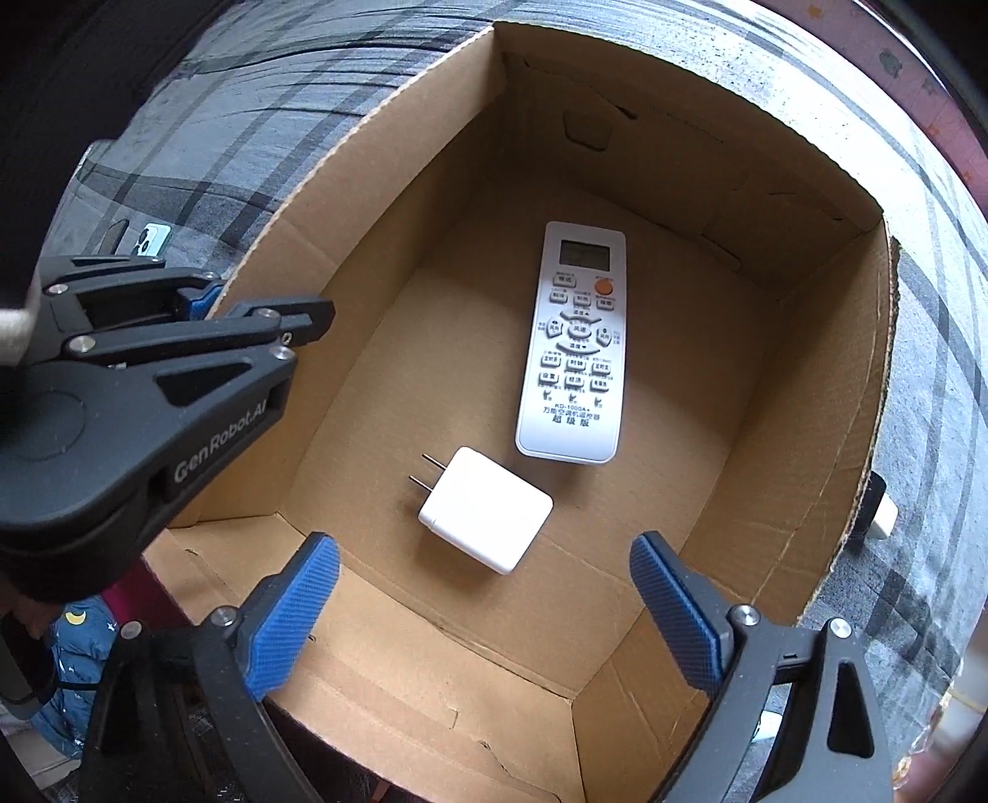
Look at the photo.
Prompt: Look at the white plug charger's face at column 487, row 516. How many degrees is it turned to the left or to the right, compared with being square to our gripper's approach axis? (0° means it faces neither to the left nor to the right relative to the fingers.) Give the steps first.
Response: Normal (right, down, forward): [-0.04, -0.23, -0.97]
Fingers: [-0.02, -0.19, 0.98]
Result: To the left by 4°.

